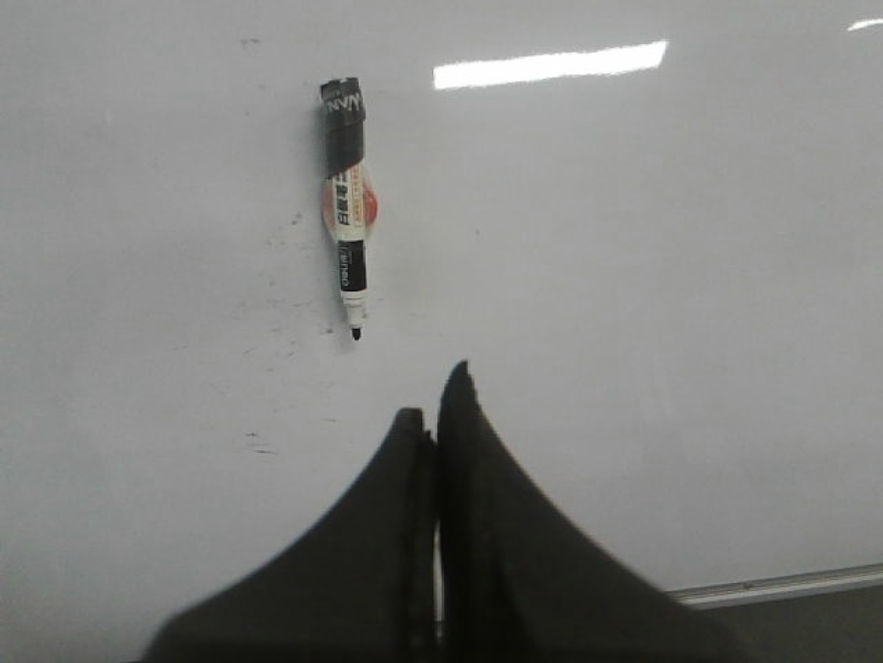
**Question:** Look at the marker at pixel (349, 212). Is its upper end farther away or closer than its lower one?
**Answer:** Closer.

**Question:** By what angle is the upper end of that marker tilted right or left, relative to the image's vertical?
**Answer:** 3° left.

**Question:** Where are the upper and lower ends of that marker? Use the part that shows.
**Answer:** (342, 78) and (356, 339)

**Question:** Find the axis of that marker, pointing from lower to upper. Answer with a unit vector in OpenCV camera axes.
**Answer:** (-0.01, -0.93, -0.37)

